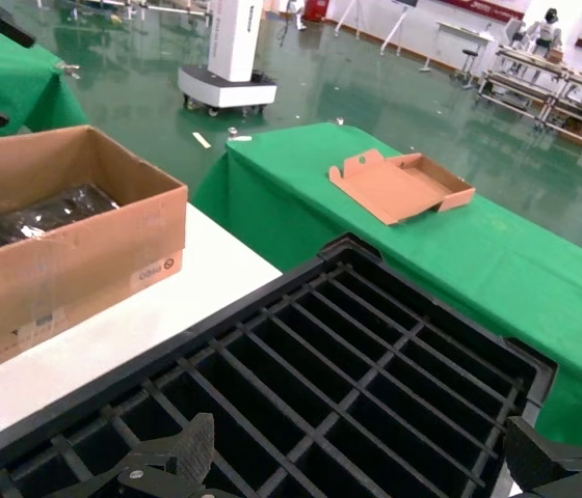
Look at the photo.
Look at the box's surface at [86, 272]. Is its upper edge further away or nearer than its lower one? Nearer.
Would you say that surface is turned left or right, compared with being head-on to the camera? Right.
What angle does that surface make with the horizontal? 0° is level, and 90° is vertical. 89 degrees.
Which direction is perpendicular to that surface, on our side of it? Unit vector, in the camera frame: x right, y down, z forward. [0.72, 0.52, -0.45]
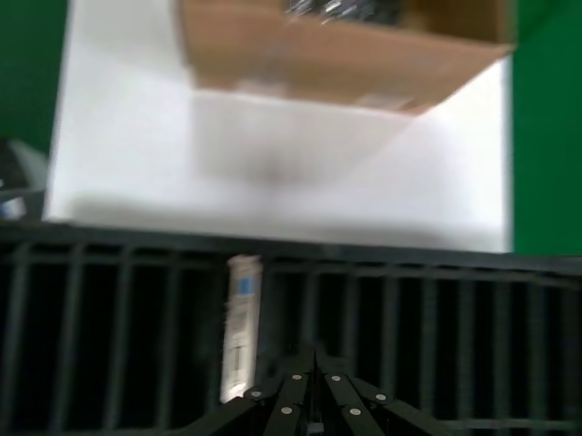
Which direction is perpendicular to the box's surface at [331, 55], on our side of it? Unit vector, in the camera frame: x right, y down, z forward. [-0.05, 0.99, -0.10]
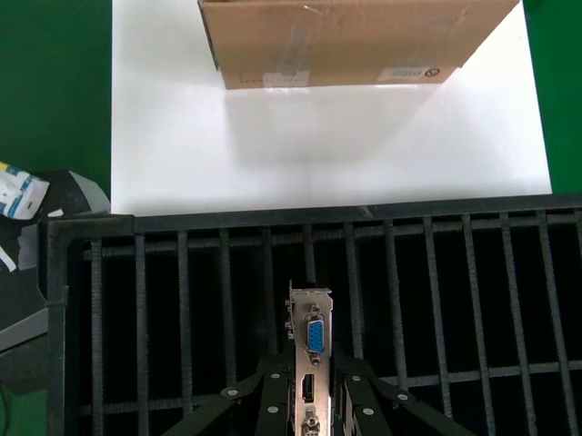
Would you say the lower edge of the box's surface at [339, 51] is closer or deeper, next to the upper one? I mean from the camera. Deeper.
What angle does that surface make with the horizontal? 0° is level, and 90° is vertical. 89 degrees.
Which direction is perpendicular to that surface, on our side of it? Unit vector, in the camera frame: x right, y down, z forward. [0.06, 0.99, -0.11]
